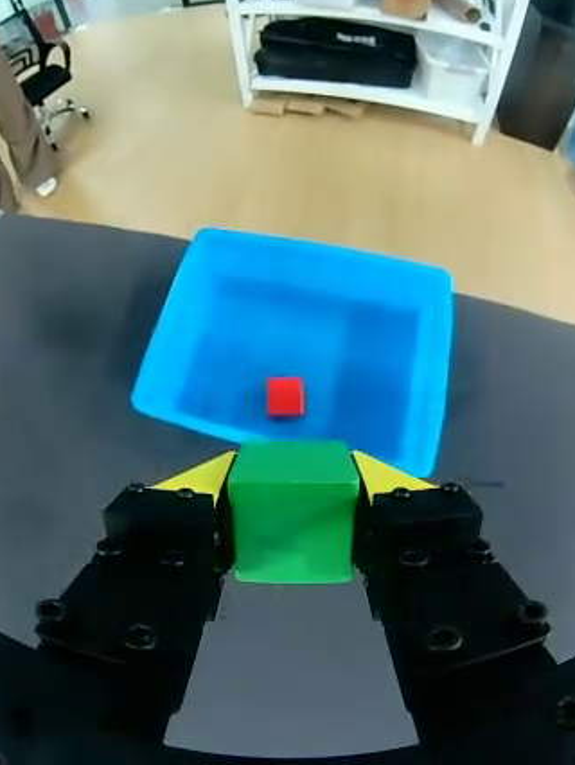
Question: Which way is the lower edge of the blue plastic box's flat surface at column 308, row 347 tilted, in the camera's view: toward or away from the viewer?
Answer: Toward

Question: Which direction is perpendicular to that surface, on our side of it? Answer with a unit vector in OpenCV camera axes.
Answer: x=-0.07, y=-0.23, z=-0.97

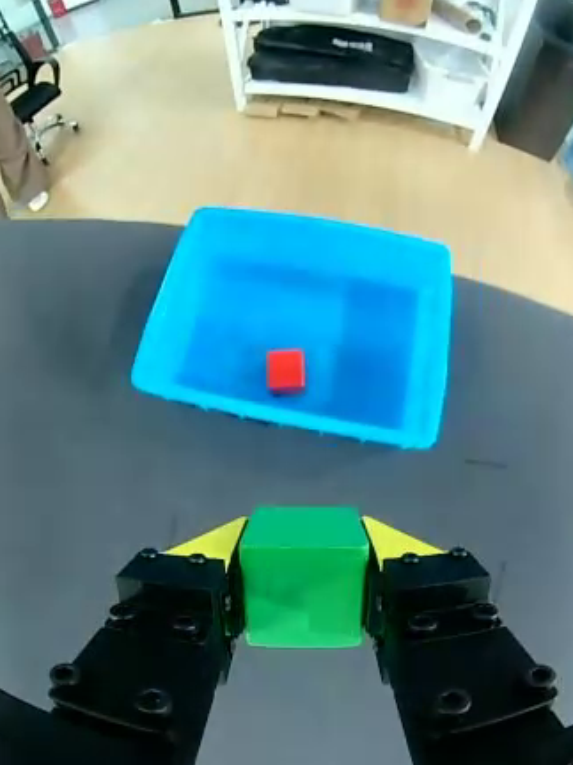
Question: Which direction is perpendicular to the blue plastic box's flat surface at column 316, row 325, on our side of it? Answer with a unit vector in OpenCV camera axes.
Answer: x=-0.07, y=-0.24, z=-0.97

